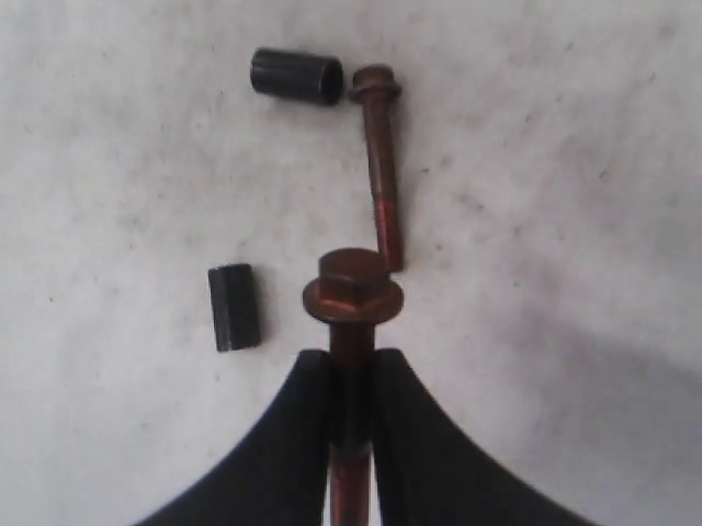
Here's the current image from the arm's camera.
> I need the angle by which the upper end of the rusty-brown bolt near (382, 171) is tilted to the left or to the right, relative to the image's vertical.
Left by 6 deg.
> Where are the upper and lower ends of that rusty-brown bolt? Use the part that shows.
(371, 65) and (392, 271)
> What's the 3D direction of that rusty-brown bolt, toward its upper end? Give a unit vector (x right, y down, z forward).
x=-0.10, y=-0.99, z=-0.06
